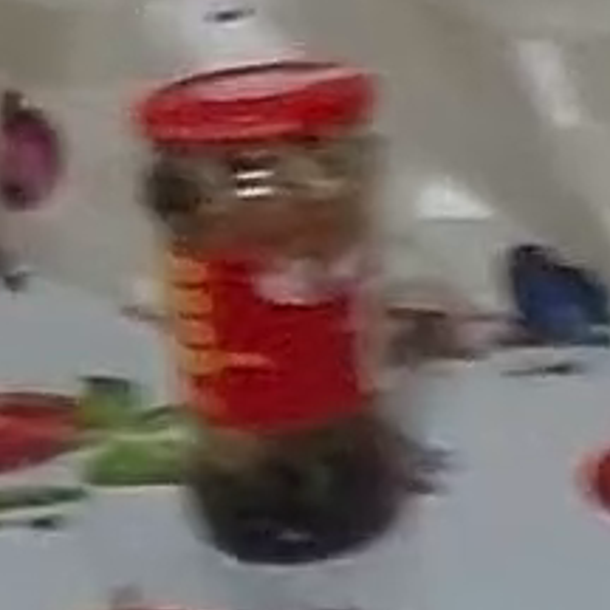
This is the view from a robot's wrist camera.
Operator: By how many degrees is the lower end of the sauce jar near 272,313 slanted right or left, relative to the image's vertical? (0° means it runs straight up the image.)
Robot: 6° right.
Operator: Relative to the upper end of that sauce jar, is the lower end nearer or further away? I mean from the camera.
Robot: Further away.
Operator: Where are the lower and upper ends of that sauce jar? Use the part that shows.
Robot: 299,562 and 248,65
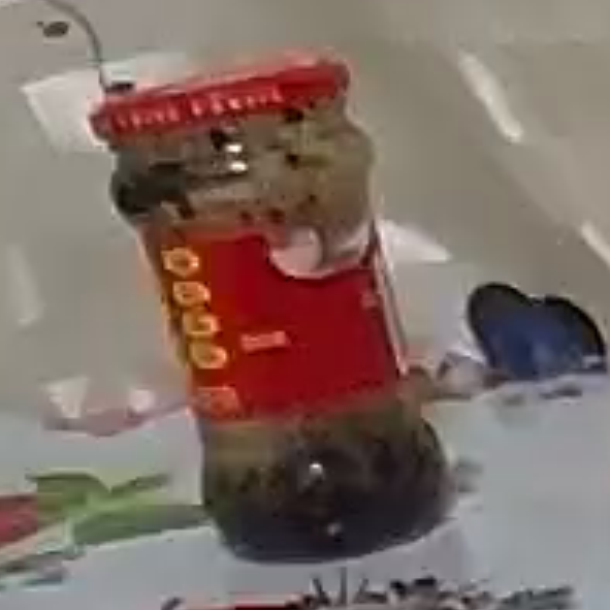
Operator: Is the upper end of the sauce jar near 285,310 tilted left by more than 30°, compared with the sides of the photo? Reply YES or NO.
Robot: NO
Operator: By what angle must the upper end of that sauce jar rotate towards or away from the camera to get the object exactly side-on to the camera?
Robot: Turn it 11° away from the camera.
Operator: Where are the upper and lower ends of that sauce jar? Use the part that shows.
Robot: 218,65 and 347,559
